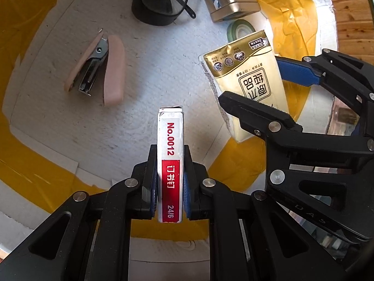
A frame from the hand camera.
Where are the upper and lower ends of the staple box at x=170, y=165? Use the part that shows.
x=171, y=106 and x=168, y=222

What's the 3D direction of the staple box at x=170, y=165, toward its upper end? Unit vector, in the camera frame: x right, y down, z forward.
(0.01, -1.00, -0.08)

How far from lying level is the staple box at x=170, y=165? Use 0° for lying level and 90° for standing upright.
14 deg

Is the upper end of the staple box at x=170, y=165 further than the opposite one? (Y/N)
N

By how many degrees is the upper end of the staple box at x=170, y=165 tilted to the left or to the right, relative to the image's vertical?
1 deg right

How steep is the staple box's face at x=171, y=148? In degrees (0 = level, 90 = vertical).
27 deg

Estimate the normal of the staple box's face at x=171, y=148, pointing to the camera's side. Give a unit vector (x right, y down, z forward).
(0.09, 0.05, -0.99)

